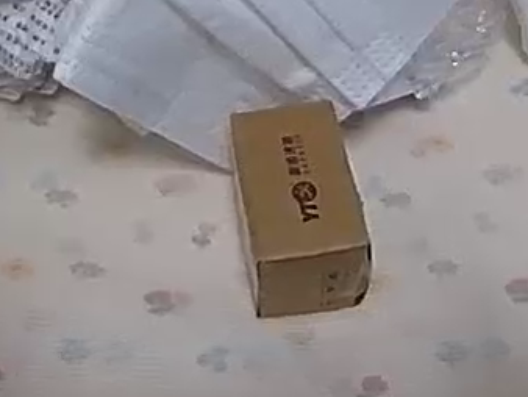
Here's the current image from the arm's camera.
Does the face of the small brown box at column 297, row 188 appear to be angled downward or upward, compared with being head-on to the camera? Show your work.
Normal (right, down, forward): (-0.05, -0.53, -0.85)
Result: up
